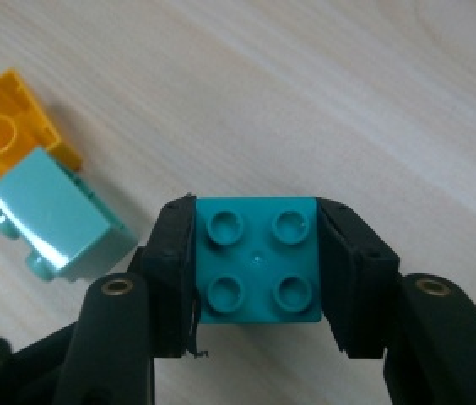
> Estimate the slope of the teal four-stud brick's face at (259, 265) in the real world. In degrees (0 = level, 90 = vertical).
1 degree
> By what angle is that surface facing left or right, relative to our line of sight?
right by 6 degrees
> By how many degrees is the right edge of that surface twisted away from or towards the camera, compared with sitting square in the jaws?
0 degrees
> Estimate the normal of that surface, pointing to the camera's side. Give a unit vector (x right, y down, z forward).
[0.04, -0.20, -0.98]
